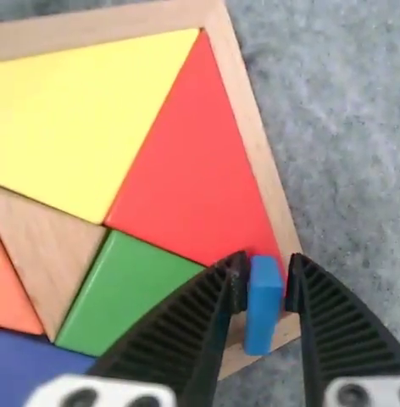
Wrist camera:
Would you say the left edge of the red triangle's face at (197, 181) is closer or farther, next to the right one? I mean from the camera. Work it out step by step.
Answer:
Normal (right, down, forward): (0.26, 0.00, -0.96)
Result: closer
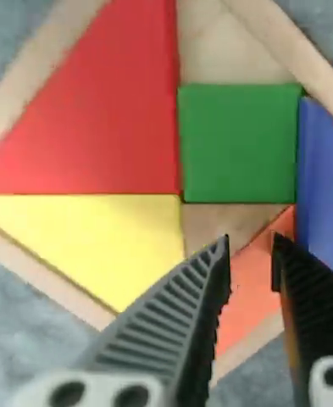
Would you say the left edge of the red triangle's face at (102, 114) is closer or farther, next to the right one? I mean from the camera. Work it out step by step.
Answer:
Normal (right, down, forward): (-0.23, 0.42, -0.88)
Result: farther
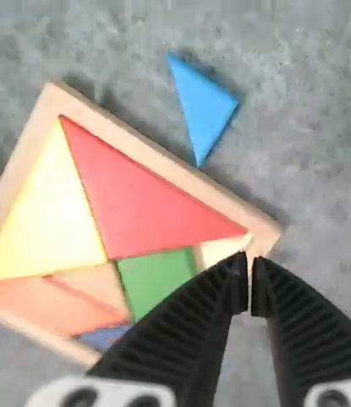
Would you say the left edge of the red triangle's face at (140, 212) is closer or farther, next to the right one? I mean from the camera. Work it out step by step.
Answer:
Normal (right, down, forward): (-0.23, 0.21, -0.95)
Result: farther
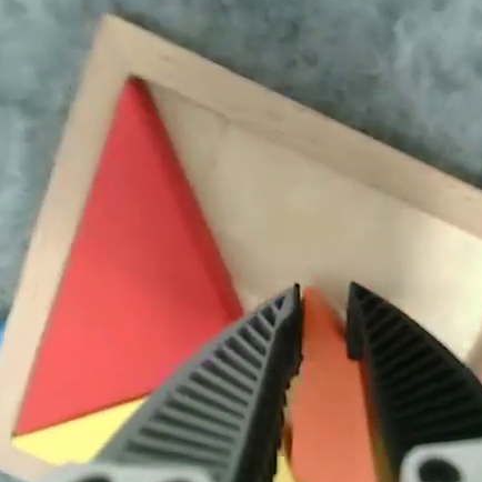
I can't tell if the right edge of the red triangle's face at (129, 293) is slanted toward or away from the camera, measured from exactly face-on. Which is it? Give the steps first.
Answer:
Normal (right, down, forward): (-0.27, 0.31, -0.91)
Result: toward
